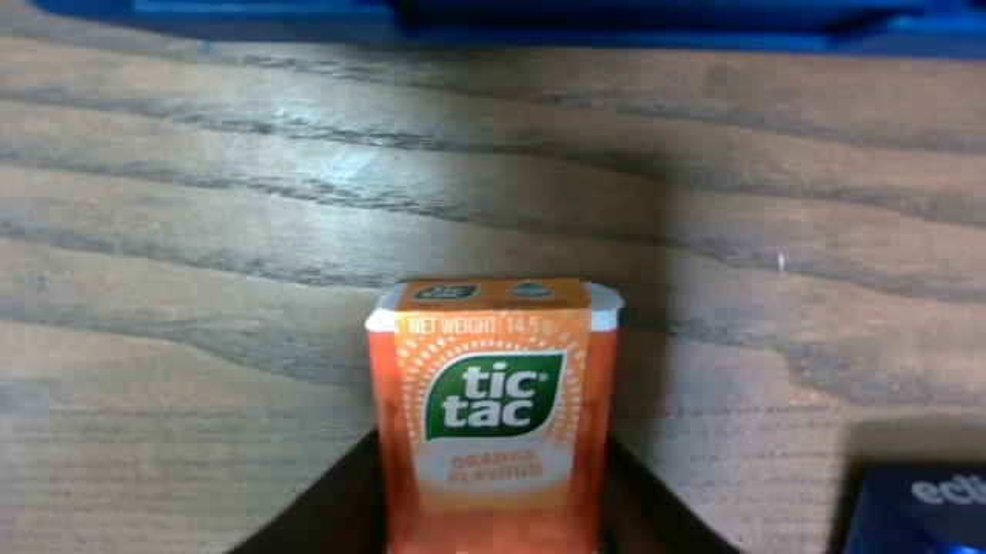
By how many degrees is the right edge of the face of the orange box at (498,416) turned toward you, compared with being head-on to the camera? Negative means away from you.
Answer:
-1
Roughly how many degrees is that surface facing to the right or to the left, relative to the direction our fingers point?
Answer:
3° right
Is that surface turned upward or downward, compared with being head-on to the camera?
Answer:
down
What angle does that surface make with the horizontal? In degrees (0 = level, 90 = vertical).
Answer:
3°
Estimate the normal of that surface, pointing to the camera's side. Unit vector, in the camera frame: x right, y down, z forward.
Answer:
(0.01, 0.21, -0.98)
